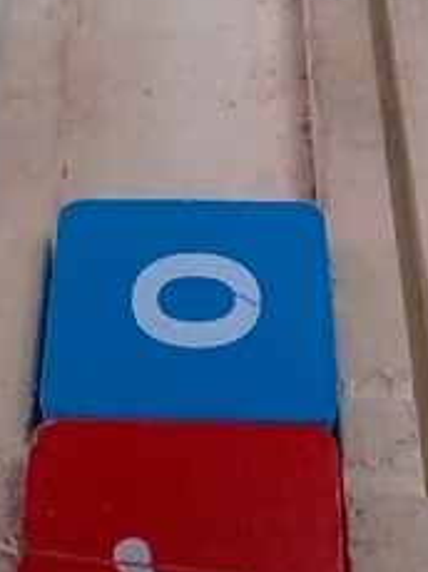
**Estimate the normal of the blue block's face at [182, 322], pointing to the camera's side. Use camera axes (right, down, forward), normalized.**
[0.00, -0.66, -0.75]

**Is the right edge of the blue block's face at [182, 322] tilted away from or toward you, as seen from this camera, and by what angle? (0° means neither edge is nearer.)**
toward me by 2 degrees

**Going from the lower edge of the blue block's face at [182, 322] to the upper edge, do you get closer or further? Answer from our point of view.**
further

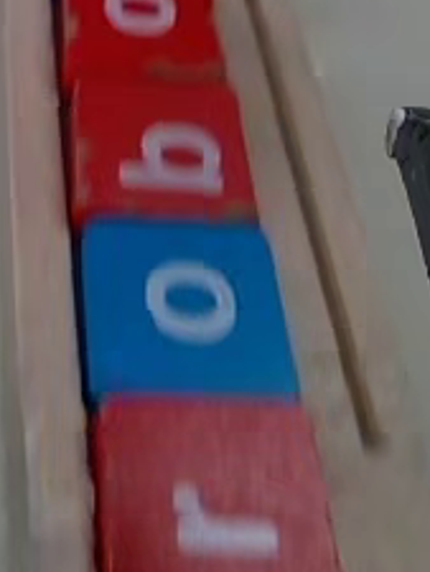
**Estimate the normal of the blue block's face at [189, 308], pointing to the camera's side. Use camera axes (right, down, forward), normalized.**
[0.20, -0.55, -0.81]

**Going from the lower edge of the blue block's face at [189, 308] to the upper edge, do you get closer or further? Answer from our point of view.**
further

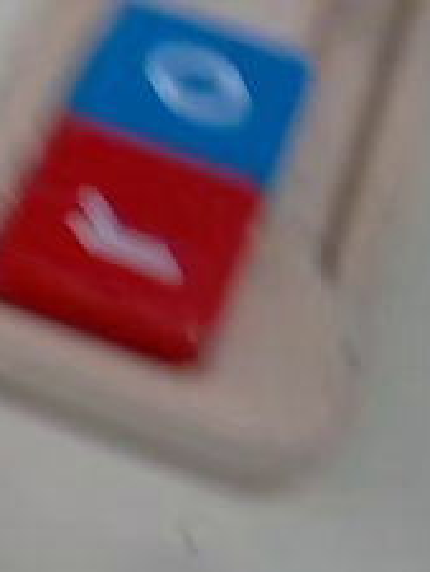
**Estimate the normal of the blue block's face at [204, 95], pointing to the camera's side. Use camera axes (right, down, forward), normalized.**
[0.33, -0.68, -0.66]

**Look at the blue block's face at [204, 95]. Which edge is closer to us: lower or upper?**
the lower edge

